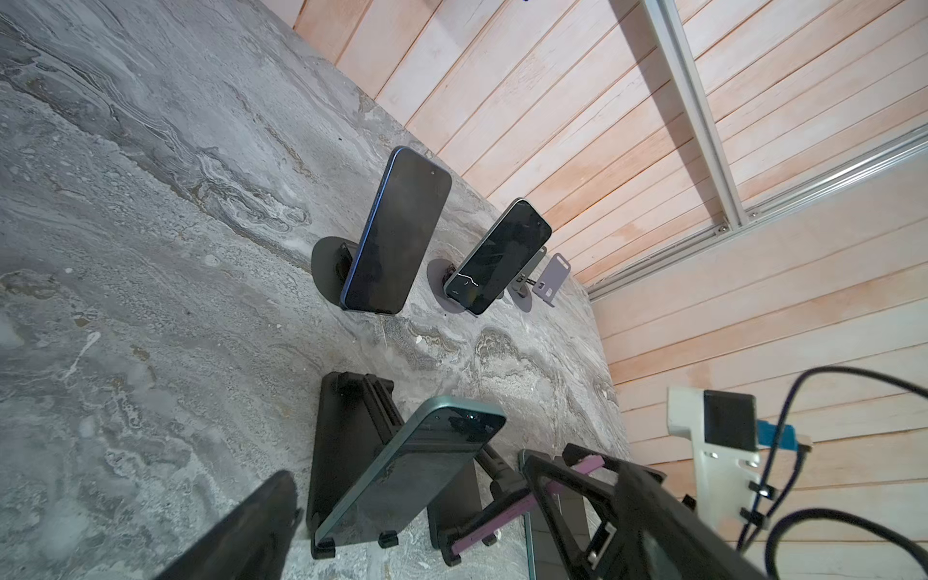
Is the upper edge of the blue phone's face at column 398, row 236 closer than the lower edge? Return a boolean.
True

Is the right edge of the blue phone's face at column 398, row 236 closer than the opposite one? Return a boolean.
False

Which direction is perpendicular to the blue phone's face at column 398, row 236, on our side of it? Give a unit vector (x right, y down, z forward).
x=0.62, y=0.42, z=-0.66

